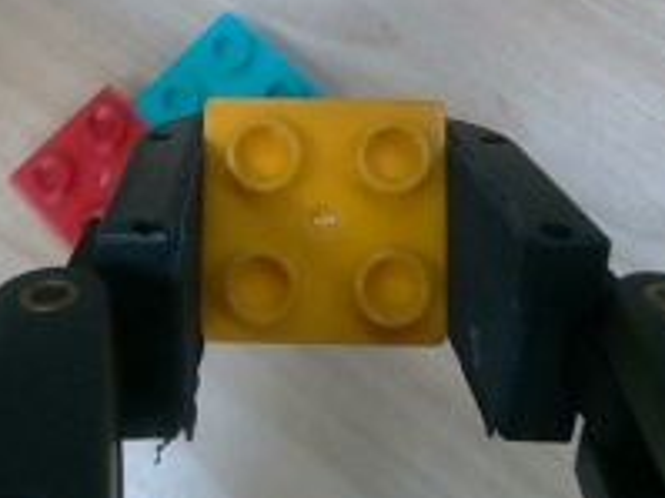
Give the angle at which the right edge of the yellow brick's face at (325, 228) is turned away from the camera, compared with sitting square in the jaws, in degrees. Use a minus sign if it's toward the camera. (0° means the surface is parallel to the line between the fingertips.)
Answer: -3
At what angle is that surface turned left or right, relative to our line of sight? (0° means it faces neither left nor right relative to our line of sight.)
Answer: Right by 4°
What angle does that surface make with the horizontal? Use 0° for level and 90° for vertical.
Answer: 6°
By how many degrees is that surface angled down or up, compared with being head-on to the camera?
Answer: Down by 3°
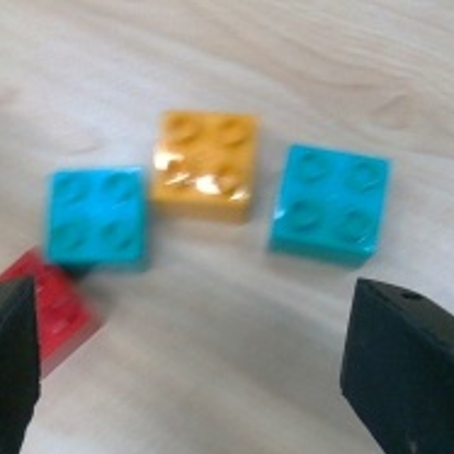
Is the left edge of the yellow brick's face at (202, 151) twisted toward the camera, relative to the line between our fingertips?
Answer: No
